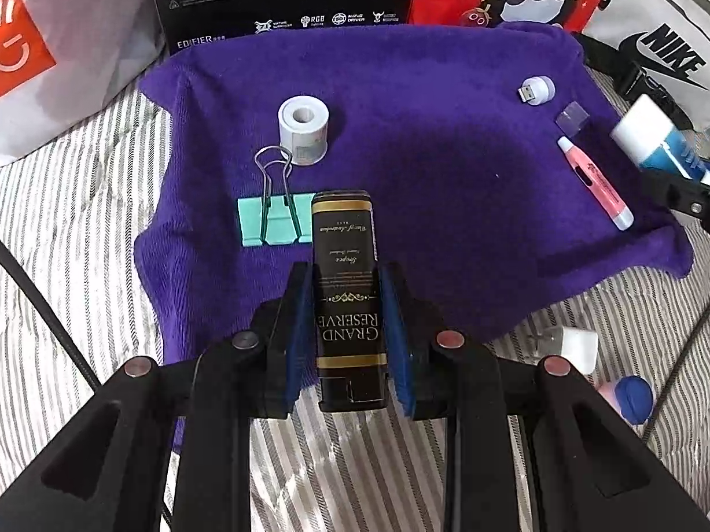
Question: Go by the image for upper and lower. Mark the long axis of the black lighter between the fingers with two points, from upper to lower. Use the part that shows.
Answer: (342,190) and (352,411)

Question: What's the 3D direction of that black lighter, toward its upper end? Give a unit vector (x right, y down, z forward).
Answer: (-0.05, -0.98, 0.18)

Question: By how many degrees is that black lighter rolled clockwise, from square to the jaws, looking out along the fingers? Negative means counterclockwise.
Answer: -3

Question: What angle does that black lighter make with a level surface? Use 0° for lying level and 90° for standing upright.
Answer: 6°

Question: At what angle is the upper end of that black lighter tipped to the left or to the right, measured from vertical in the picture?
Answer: 3° left

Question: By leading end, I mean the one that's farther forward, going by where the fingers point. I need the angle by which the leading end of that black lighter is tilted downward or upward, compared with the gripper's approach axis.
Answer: 51° up

